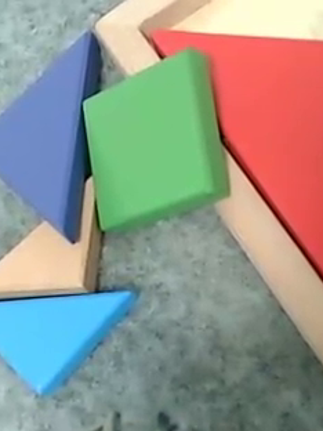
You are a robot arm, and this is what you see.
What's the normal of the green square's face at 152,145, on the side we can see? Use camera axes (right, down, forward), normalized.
[-0.54, -0.16, -0.83]
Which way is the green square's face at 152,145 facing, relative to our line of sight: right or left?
left
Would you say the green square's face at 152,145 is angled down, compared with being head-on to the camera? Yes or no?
no
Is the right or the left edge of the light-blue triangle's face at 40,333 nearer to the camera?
the right edge
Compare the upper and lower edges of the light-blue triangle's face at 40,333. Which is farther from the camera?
the upper edge
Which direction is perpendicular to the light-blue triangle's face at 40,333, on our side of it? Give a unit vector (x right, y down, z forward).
[-0.27, -0.37, -0.89]
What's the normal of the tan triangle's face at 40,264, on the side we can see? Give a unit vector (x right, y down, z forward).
[-0.39, -0.47, -0.79]
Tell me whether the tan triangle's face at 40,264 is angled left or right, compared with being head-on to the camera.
left
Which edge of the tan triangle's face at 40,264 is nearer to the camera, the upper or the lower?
the lower edge
